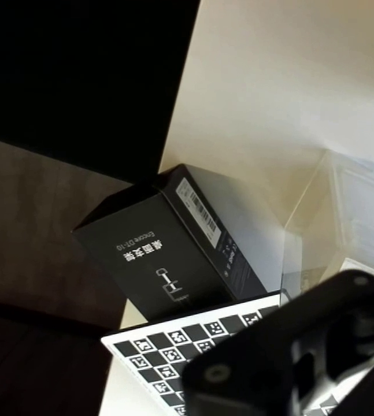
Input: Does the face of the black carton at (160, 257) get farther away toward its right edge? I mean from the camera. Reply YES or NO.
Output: NO
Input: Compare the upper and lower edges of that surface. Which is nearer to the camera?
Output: Upper
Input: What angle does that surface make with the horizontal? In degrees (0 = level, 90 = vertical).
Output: 2 degrees
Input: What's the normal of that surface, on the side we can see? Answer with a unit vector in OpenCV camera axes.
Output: (-0.28, 0.45, -0.85)
